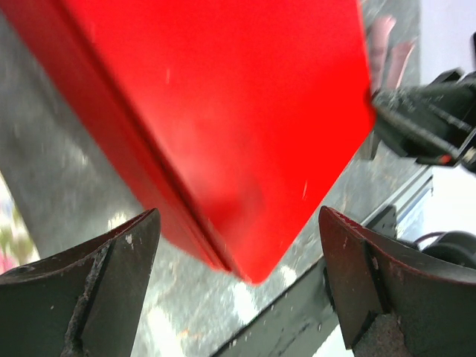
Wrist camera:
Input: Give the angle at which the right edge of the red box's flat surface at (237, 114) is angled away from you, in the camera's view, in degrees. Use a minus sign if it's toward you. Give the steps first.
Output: Normal (right, down, forward): [0.65, 0.09, -0.75]
Result: 41
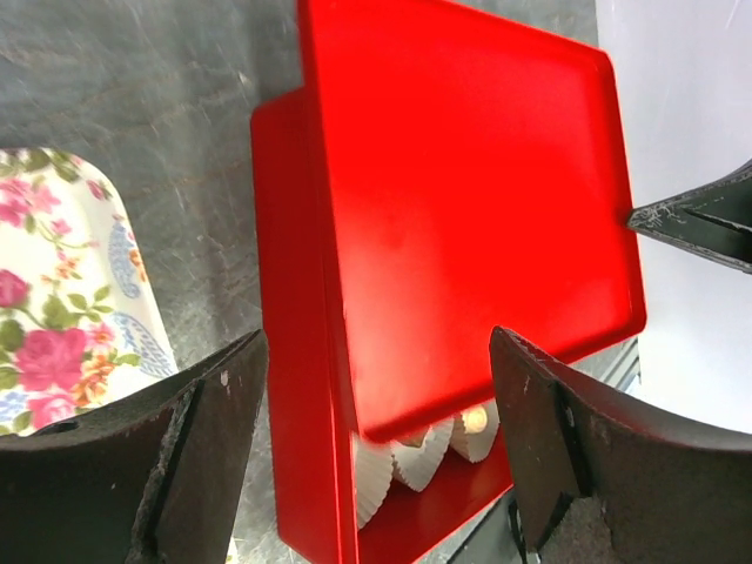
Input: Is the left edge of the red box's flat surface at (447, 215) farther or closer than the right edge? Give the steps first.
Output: Normal (right, down, forward): [0.56, -0.05, -0.83]
Result: Closer
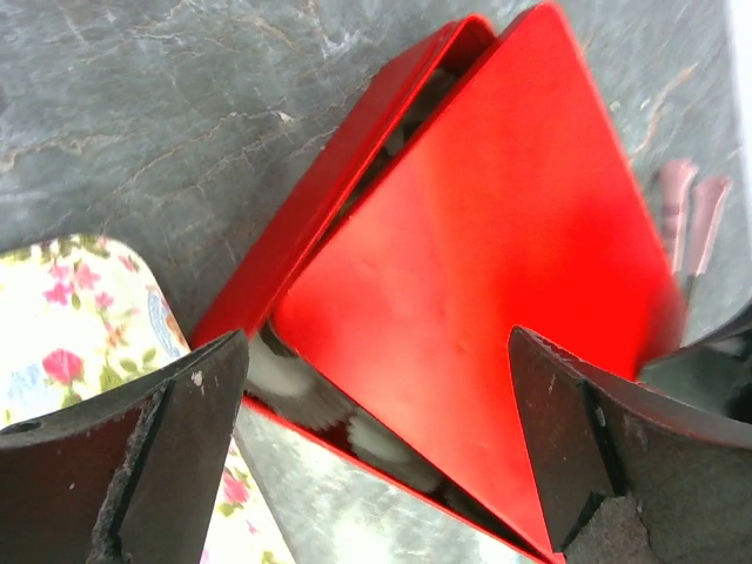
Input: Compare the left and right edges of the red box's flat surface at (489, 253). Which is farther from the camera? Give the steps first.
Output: Normal (right, down, forward): [0.52, 0.07, -0.85]
Result: The right edge
